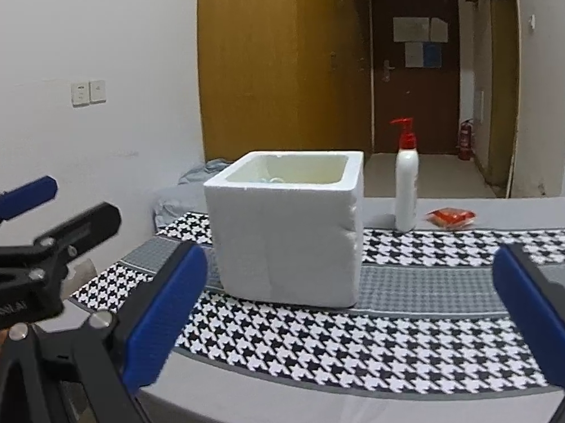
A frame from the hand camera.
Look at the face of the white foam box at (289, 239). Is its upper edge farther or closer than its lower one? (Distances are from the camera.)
closer
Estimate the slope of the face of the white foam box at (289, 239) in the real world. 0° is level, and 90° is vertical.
89°
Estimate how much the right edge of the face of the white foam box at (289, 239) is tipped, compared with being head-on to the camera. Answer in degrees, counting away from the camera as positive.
-15
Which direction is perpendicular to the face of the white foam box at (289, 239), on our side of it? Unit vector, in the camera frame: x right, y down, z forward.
(-0.26, 0.39, -0.89)
